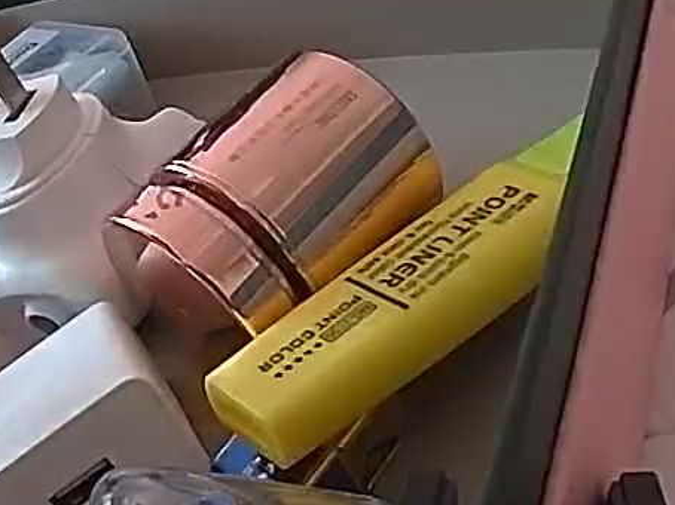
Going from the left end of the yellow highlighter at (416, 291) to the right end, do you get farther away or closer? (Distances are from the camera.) Farther away
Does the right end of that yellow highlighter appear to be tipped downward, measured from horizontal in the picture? No
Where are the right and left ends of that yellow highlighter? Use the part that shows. (596, 143) and (238, 441)
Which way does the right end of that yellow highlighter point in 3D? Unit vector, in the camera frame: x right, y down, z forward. (0.71, -0.54, 0.45)
